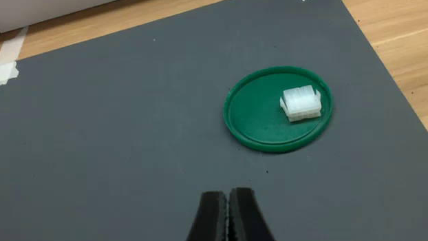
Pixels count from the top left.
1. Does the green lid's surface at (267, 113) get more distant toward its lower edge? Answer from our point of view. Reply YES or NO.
NO
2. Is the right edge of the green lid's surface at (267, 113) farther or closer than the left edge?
closer
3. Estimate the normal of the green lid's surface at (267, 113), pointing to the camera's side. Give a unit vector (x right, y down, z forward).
(-0.27, -0.64, -0.72)
